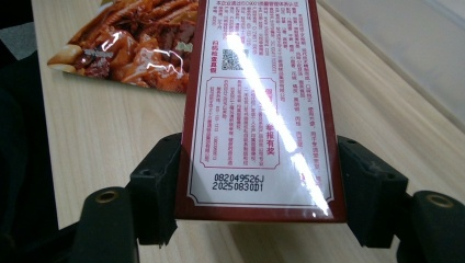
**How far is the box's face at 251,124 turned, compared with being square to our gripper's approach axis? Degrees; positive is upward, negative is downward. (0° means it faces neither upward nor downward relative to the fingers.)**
42

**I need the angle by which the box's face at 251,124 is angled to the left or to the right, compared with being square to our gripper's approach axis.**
left by 1°

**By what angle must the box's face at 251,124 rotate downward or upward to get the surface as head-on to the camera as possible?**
turn it down by 26°

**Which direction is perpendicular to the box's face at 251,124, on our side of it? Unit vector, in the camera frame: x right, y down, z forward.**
[-0.01, -0.41, -0.91]

